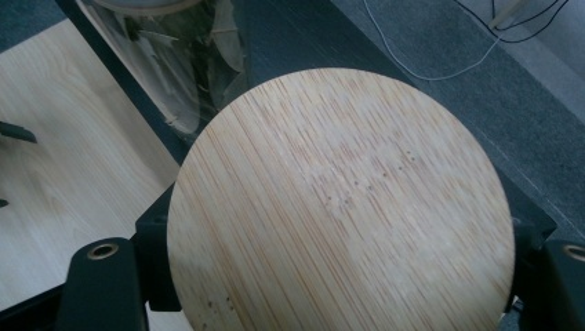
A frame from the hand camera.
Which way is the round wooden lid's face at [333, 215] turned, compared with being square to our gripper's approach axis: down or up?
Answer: Up.
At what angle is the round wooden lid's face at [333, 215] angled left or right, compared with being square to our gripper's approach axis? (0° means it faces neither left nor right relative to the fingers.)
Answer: Left by 2°.
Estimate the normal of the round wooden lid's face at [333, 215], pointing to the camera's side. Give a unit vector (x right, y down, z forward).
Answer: [-0.02, -0.20, -0.98]
